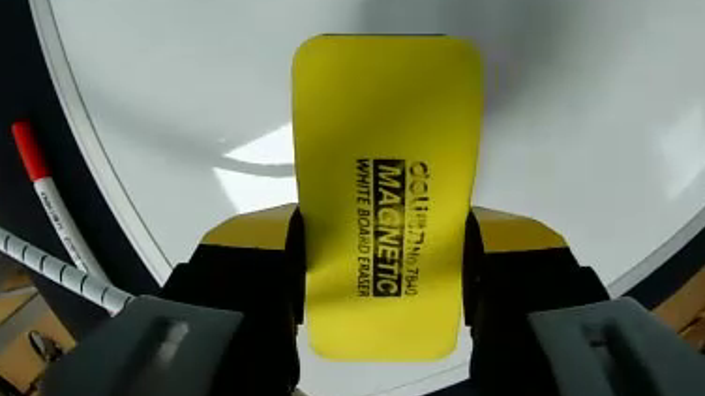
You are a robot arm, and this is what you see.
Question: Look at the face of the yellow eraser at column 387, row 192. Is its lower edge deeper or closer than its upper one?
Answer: Deeper

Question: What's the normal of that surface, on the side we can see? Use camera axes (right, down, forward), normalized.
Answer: (-0.10, 0.42, -0.90)

